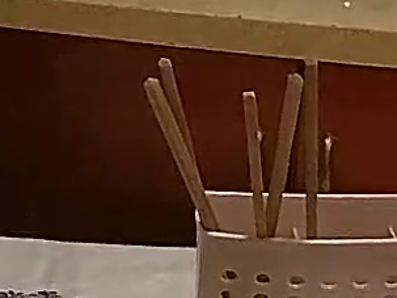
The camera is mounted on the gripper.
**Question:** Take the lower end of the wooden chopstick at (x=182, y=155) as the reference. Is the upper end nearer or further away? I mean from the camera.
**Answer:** Nearer.

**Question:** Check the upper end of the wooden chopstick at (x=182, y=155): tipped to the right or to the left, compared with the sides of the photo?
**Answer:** To the left.

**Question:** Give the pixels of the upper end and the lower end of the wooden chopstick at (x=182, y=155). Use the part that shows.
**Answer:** (x=150, y=78) and (x=215, y=232)

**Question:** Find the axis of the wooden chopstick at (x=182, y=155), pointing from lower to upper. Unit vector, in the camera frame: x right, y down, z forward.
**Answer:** (-0.31, -0.77, -0.56)

